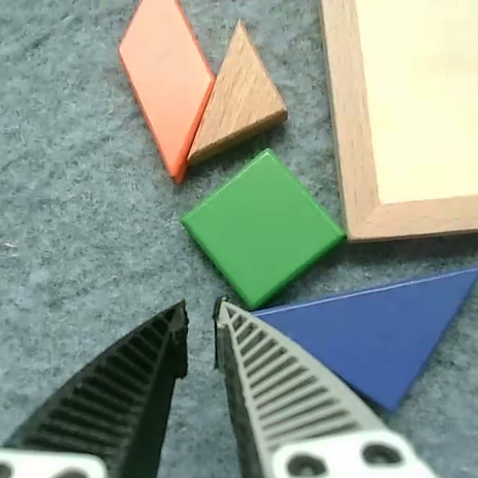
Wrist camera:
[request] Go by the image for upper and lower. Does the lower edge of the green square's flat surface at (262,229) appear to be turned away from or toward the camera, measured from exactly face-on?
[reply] toward
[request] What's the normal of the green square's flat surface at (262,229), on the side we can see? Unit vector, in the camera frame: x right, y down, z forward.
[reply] x=-0.10, y=-0.15, z=-0.98
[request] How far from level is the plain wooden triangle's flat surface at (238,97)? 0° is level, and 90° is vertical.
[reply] 0°
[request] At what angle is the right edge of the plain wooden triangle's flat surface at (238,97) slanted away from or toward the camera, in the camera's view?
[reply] 8° toward
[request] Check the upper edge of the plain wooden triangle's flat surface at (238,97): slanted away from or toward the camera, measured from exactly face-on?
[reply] away
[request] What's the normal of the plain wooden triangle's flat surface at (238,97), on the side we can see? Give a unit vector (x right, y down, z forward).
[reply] x=-0.12, y=-0.16, z=-0.98
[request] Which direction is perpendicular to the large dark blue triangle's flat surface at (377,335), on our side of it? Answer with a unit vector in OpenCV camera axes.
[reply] x=-0.11, y=-0.17, z=-0.98
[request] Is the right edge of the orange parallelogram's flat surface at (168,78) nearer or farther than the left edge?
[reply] nearer
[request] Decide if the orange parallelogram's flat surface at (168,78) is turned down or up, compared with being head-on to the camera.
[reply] up
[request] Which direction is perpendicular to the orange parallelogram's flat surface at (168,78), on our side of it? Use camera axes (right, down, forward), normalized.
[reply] x=-0.10, y=-0.16, z=-0.98
